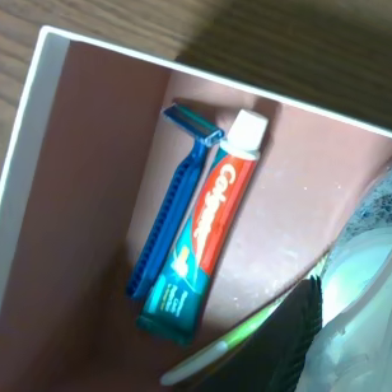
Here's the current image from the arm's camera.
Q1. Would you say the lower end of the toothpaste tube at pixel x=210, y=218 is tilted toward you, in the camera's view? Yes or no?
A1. no

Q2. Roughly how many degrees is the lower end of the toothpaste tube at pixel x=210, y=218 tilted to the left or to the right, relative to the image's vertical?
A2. left by 23 degrees

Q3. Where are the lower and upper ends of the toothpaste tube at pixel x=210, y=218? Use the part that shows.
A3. x=160, y=338 and x=254, y=112

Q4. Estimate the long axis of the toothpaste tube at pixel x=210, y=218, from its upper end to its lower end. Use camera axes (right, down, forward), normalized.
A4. (-0.31, 0.88, 0.37)

